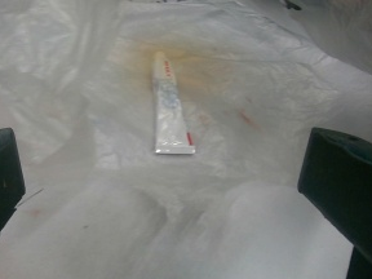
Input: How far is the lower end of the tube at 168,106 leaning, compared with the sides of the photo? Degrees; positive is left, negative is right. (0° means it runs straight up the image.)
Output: -8
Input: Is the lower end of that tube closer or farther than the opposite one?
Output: Closer
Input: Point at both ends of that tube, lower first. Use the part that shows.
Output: 175,157 and 160,51
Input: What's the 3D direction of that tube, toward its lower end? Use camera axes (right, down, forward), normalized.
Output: (0.14, 0.81, -0.57)
